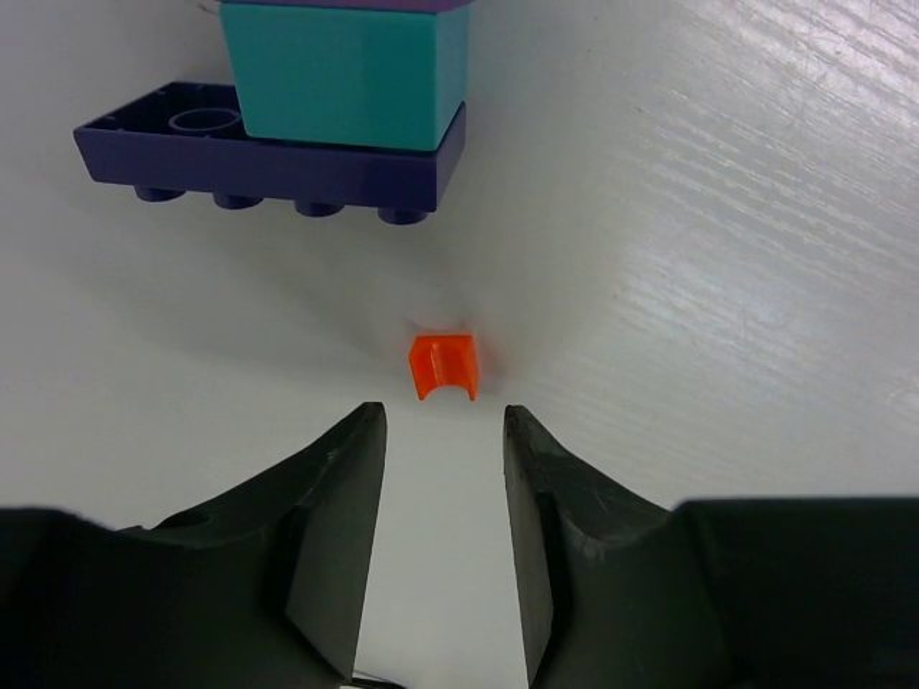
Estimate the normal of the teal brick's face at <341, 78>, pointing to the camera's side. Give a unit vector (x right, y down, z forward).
(-0.13, 0.62, -0.77)
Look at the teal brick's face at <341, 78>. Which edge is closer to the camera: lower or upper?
The upper edge
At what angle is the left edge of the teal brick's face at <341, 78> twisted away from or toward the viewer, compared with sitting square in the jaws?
Away from the viewer by 7°
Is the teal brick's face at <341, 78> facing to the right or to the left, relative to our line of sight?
To the left
